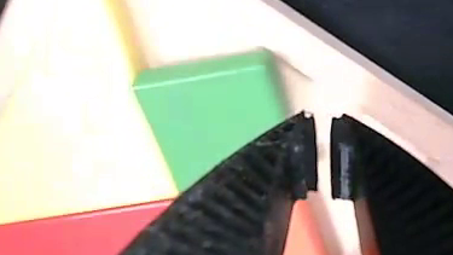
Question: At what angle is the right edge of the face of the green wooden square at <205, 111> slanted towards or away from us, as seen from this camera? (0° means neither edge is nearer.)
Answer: towards by 17°

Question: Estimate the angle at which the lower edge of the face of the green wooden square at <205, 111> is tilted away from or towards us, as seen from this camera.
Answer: away by 27°

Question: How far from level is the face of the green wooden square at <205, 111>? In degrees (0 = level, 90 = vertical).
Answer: 3°

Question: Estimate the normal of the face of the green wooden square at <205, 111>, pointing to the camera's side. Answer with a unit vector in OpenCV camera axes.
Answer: x=-0.23, y=0.46, z=-0.86

